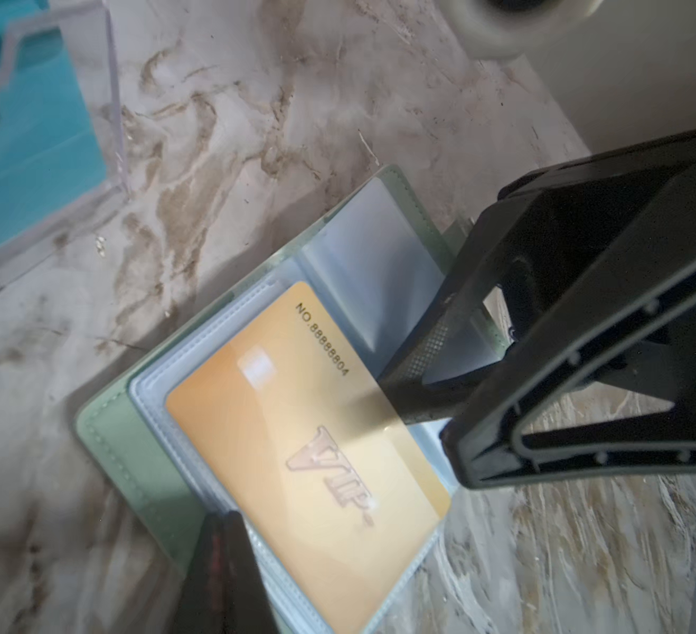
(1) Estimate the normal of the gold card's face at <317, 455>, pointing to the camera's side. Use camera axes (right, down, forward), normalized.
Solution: [0.59, -0.15, -0.79]
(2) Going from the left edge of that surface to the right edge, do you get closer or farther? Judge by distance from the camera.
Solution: Farther.
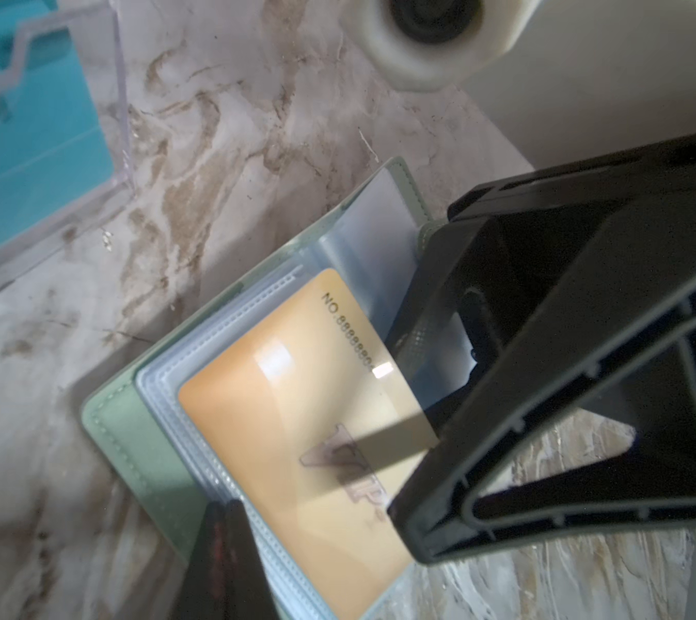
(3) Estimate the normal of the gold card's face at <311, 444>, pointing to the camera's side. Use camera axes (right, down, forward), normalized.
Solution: [0.47, -0.06, -0.88]
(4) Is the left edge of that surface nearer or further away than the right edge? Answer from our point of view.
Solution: Nearer.
